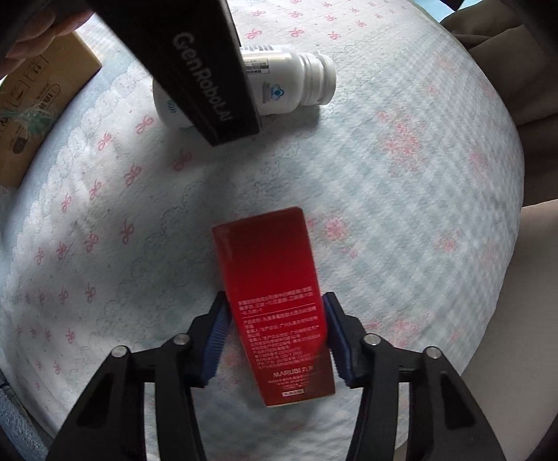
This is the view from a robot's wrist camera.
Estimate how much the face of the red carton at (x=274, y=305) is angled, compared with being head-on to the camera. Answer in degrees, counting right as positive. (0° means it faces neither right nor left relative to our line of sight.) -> 1
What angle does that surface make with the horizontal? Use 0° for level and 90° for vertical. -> 5°
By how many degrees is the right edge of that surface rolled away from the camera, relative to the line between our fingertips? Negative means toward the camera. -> 1
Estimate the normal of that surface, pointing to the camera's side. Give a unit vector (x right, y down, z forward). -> [0.04, 0.00, -1.00]
